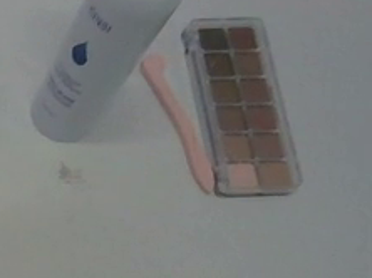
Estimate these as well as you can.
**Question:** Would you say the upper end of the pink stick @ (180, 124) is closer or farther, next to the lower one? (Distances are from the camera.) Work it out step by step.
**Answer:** Ends: upper (146, 55); lower (214, 193)
Axis, lower to upper (right, down, forward): (-0.43, -0.85, 0.31)
Result: Farther

